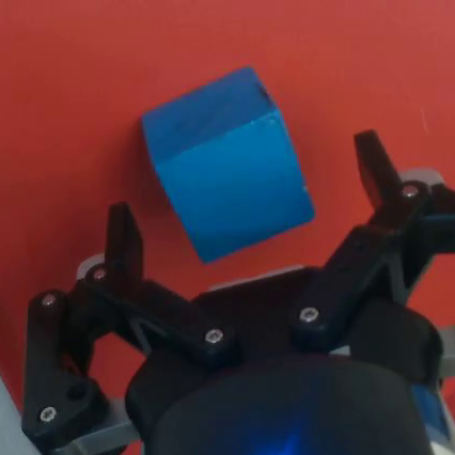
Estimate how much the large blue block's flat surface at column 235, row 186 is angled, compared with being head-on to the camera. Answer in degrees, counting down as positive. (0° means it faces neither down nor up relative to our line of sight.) 30
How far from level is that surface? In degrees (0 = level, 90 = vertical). 3 deg
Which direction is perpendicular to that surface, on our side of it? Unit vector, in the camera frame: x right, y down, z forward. [0.12, 0.55, -0.82]
